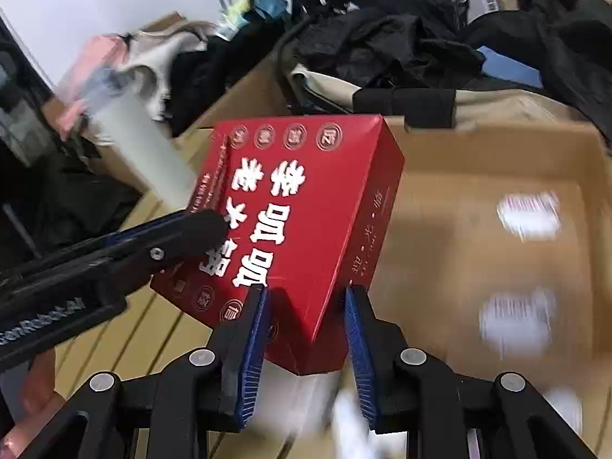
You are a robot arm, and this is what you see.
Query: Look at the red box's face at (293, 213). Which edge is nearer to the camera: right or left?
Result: right
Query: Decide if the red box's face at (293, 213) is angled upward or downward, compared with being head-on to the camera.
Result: up
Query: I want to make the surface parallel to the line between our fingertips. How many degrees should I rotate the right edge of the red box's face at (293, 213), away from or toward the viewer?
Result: turn it away from the viewer by 31 degrees
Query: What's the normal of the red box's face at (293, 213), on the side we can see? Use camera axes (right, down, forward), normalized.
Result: (-0.52, -0.27, -0.81)
